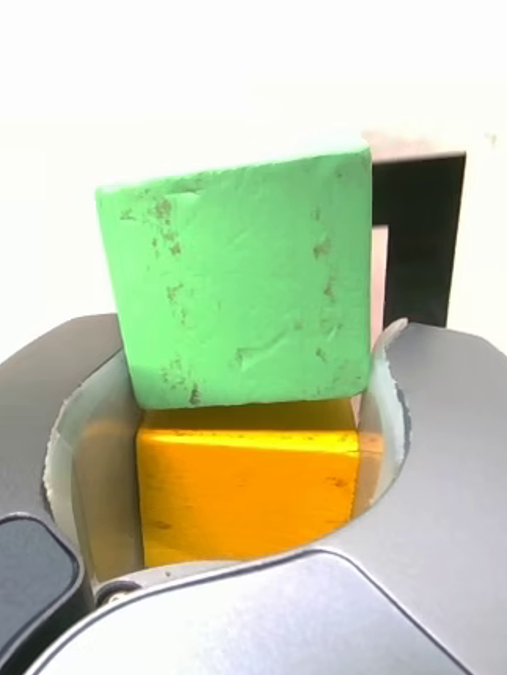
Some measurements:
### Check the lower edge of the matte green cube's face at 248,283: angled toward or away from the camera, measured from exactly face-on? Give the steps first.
Normal (right, down, forward): [-0.01, 0.36, -0.93]
Result: Away

